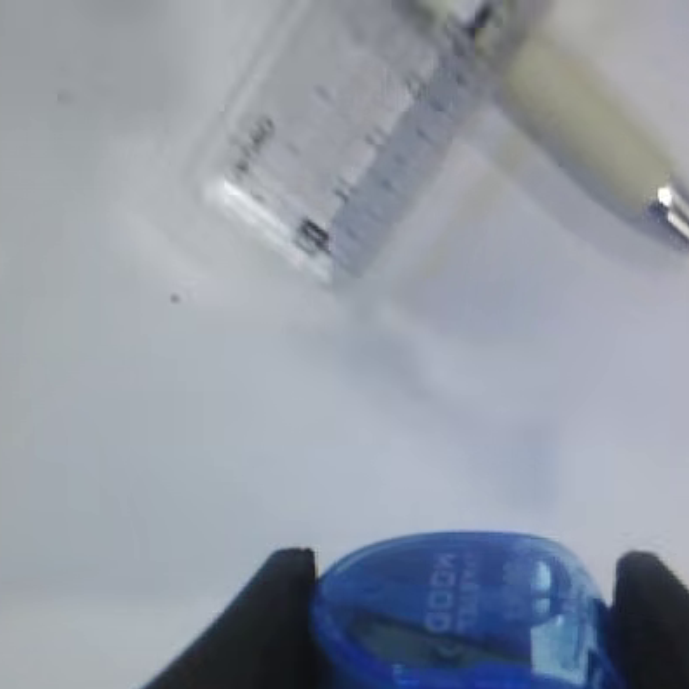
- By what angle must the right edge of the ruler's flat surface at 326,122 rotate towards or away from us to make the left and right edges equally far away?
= turn it 23 degrees away from us
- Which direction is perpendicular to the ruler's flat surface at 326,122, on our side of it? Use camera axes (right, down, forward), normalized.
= [-0.37, 0.21, -0.90]
